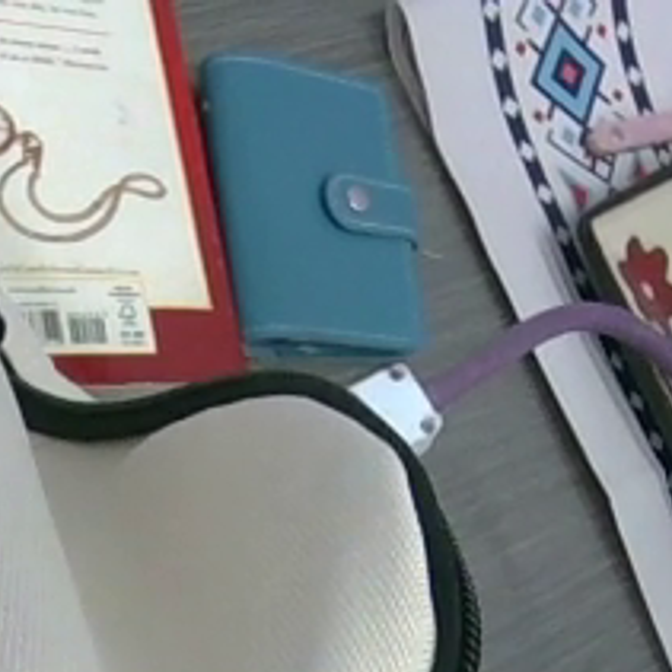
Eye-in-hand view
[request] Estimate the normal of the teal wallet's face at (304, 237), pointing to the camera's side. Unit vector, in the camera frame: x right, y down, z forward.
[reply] (0.51, -0.41, -0.76)
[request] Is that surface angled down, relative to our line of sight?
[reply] No.
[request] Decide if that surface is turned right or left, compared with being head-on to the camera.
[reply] Right.
